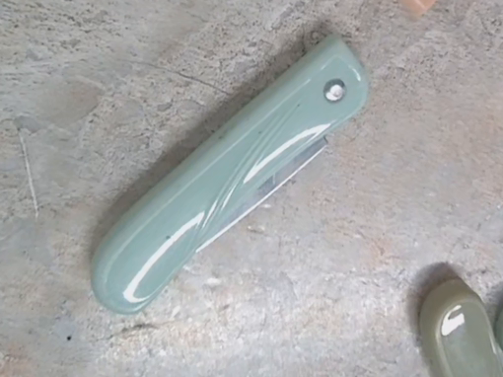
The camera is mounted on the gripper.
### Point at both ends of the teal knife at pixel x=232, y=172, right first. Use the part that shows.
x=357, y=58 and x=96, y=297

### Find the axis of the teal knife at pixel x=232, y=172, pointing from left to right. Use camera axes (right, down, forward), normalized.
[0.76, -0.65, -0.05]

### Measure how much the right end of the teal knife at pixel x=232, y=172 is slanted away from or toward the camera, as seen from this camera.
3° toward.

